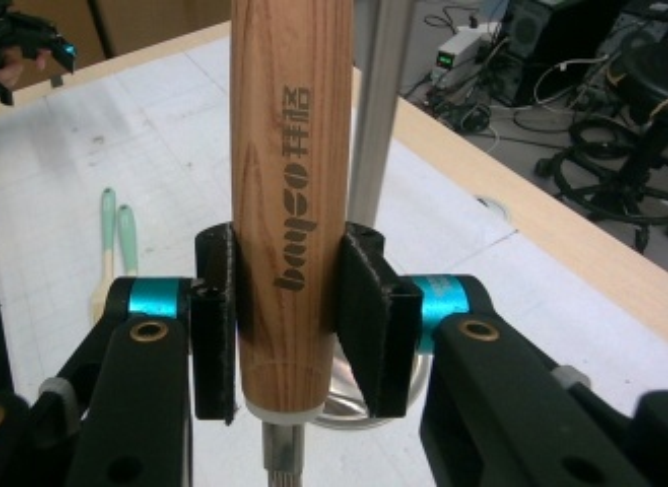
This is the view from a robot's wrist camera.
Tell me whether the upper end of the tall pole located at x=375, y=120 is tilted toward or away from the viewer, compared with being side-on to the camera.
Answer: toward
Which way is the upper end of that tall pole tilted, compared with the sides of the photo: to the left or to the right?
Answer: right
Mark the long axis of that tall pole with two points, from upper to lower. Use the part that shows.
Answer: x=392, y=0 and x=361, y=225
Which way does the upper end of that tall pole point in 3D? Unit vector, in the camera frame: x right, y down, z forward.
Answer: (0.05, -0.65, -0.76)
